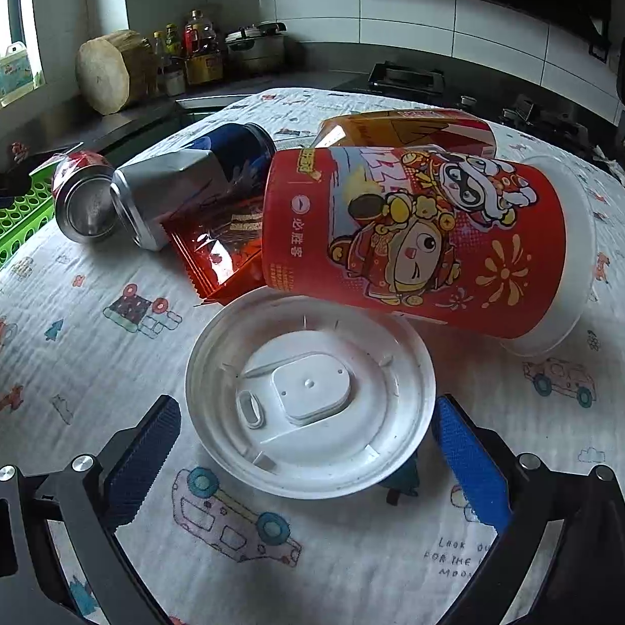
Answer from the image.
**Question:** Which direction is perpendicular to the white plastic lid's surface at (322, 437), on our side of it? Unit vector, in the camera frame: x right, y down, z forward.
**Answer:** (-0.02, -0.56, -0.83)

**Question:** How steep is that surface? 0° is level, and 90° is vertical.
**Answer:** 6°.

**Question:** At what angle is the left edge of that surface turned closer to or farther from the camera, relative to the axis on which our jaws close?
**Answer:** 3° farther from the camera.

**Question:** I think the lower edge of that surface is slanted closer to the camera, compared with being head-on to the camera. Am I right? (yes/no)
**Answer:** Yes.

